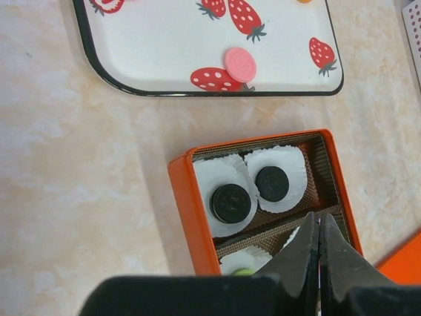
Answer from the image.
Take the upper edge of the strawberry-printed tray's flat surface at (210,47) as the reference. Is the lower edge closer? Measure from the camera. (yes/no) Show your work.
Normal (right, down, forward): [0.38, -0.20, -0.90]
Result: yes
